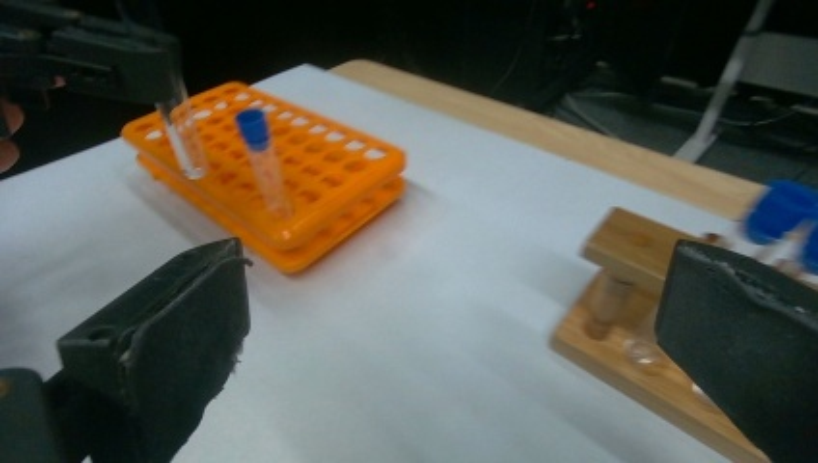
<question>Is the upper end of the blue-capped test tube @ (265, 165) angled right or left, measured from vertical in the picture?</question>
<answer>left</answer>
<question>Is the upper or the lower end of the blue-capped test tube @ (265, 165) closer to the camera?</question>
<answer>the upper end</answer>
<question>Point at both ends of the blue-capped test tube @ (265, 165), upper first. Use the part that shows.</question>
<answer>(247, 109) and (282, 219)</answer>
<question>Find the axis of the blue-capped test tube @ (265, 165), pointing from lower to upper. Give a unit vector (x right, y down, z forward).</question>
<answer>[0.00, -0.69, -0.73]</answer>
